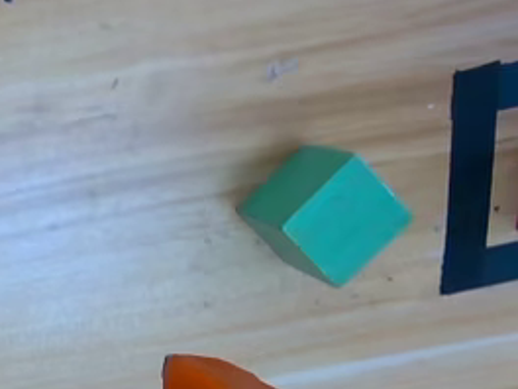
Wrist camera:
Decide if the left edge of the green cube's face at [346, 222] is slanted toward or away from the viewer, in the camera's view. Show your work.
Normal (right, down, forward): [0.44, 0.16, -0.88]
Result: Toward.

